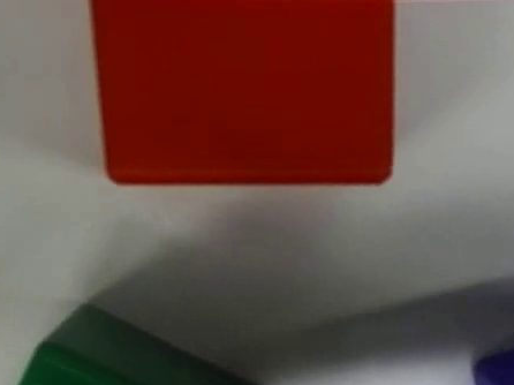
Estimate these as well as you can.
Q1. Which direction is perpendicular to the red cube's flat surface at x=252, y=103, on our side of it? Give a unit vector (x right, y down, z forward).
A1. x=0.06, y=0.04, z=-1.00

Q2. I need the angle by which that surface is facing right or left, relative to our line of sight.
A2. right by 3°

